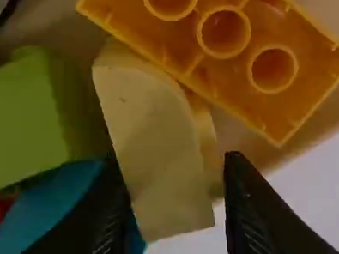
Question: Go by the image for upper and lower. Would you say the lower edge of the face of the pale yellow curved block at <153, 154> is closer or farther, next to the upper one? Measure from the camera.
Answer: Farther.

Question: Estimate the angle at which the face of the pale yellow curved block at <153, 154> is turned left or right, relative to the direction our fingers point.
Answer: Right by 2 degrees.

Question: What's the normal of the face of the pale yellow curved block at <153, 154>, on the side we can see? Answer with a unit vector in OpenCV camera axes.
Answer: x=0.00, y=0.42, z=-0.91

